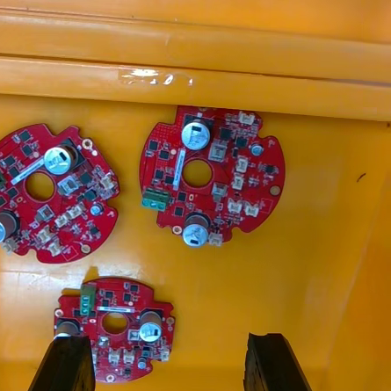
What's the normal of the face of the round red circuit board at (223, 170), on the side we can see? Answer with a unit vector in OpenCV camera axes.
(-0.08, 0.34, -0.94)
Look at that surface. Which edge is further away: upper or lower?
The lower edge.
